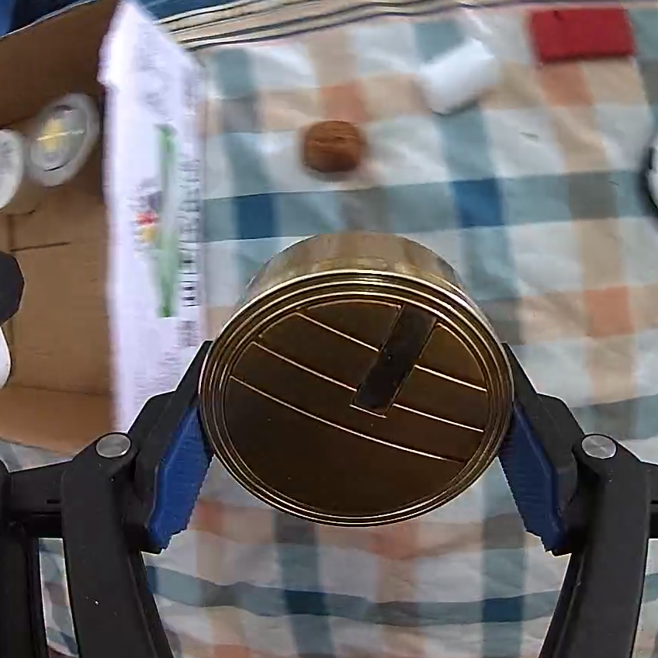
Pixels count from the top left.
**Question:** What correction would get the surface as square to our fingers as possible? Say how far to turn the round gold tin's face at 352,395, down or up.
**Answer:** turn it down by 8°

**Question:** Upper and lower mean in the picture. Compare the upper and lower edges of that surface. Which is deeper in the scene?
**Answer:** the lower edge

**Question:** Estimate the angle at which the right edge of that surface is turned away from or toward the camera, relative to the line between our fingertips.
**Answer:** toward the camera by 4°

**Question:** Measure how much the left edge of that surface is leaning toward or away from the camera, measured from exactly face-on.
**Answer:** away from the camera by 5°

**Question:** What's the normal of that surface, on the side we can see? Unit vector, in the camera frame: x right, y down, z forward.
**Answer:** x=-0.12, y=0.33, z=-0.94

